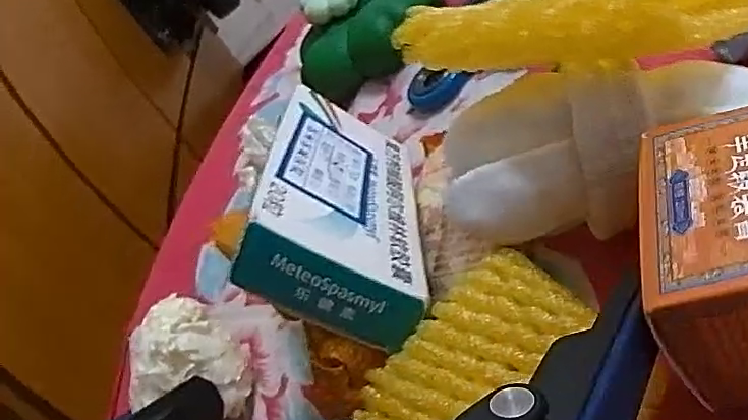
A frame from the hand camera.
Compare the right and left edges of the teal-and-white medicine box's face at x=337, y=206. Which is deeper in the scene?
The right edge.
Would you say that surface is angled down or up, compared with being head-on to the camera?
Up.
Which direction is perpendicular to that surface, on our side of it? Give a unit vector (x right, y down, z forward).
x=0.47, y=-0.76, z=-0.45
